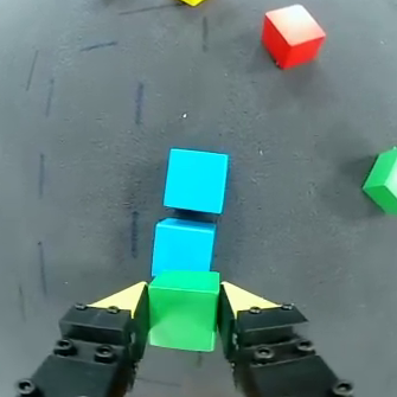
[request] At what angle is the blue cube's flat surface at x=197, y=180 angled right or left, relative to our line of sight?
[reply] 6° left
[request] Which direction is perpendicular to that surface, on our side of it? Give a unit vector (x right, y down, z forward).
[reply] [-0.10, -0.02, -0.99]
